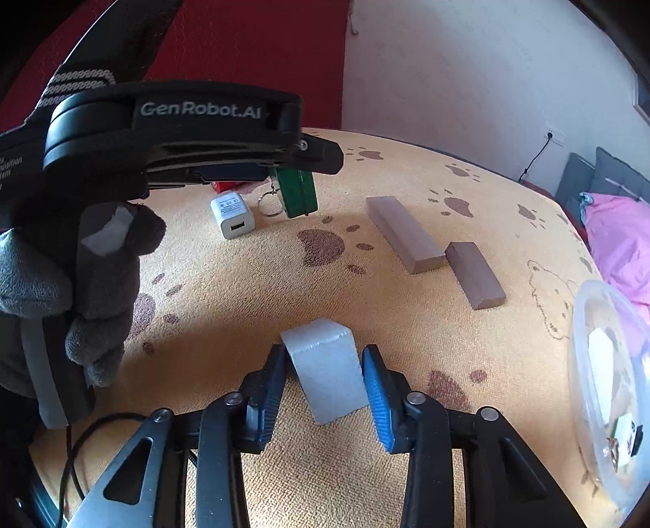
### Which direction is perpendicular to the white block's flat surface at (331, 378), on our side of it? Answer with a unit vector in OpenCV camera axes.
(0.24, -0.09, -0.97)

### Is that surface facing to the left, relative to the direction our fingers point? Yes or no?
no

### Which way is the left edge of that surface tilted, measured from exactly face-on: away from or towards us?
towards

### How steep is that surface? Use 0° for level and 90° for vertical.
43°

